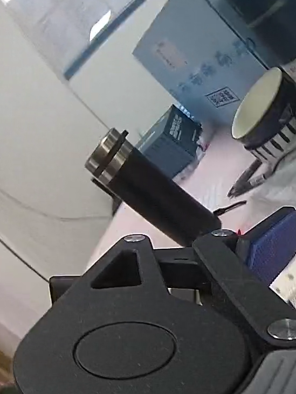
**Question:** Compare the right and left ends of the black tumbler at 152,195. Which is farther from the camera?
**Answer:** the right end

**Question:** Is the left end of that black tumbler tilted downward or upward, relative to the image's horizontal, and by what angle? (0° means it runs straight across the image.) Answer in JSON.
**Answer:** {"direction": "up", "degrees": 38}

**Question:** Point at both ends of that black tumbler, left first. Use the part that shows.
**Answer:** 96,147 and 212,240

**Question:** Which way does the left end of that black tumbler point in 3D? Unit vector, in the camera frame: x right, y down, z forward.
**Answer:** x=-0.80, y=-0.58, z=-0.17

